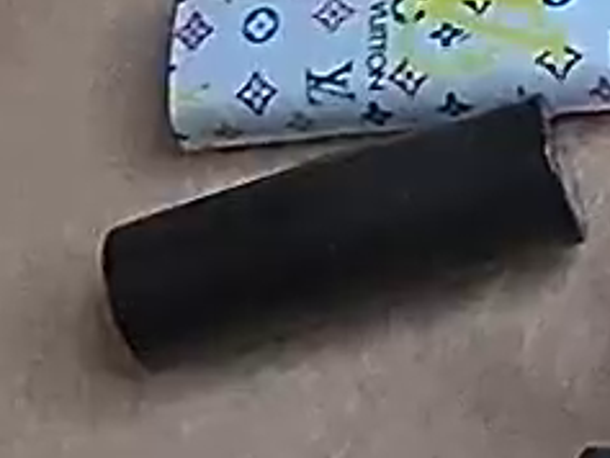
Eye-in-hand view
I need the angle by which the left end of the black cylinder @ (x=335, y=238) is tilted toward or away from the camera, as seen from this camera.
Away by 14 degrees
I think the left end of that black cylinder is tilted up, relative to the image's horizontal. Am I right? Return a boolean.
False
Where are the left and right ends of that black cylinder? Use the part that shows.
(x=103, y=304) and (x=568, y=171)
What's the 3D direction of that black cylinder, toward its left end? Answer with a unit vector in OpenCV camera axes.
(-0.93, 0.26, 0.26)
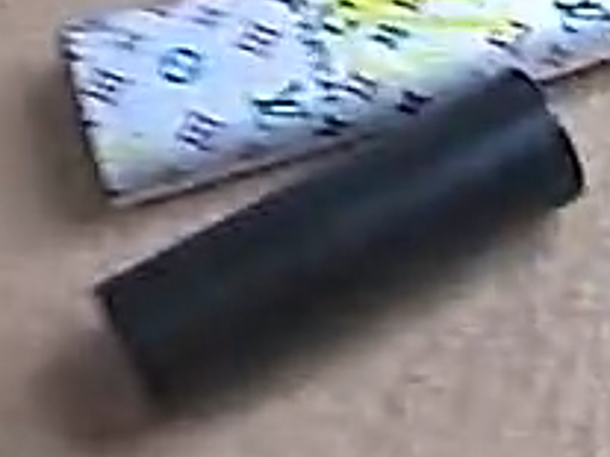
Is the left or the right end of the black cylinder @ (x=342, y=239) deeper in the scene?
Right
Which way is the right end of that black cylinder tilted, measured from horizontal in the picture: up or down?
Up
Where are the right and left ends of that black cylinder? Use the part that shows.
(x=555, y=115) and (x=127, y=358)
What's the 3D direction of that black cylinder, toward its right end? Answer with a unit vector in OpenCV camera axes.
(0.86, -0.49, 0.14)
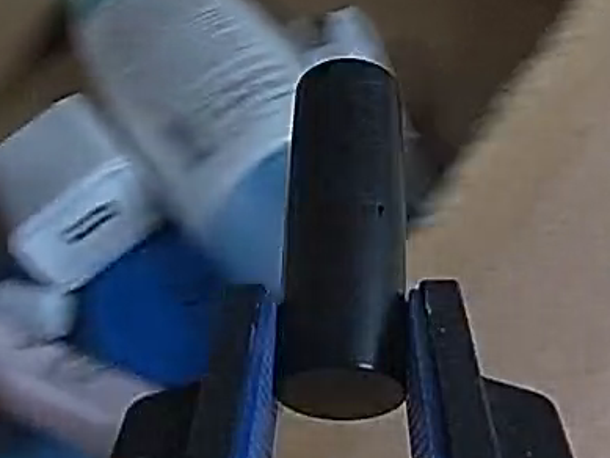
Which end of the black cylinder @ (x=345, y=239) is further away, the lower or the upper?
Upper
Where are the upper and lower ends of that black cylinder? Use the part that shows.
(x=356, y=59) and (x=333, y=418)
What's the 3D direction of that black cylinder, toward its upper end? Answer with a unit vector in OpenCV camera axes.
(0.08, -0.79, 0.61)
